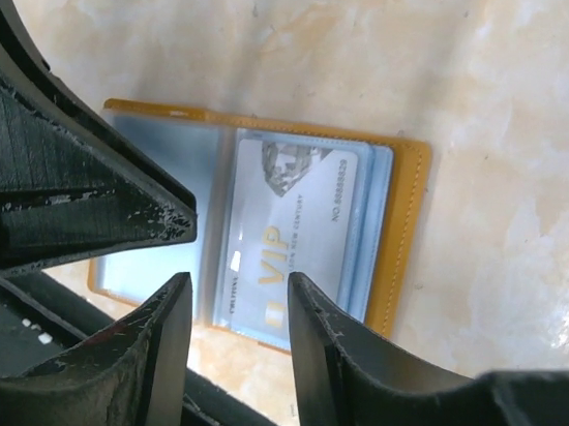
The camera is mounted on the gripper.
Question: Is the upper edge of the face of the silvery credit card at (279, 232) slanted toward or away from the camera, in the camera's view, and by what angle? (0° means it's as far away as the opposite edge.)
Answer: 8 deg toward

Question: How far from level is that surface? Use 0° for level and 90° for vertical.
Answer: 0 deg

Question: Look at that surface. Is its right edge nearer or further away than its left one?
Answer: Nearer

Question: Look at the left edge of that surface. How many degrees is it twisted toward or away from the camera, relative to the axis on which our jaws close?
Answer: 26 deg away

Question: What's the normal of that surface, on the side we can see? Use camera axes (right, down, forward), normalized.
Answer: [-0.37, 0.09, -0.92]

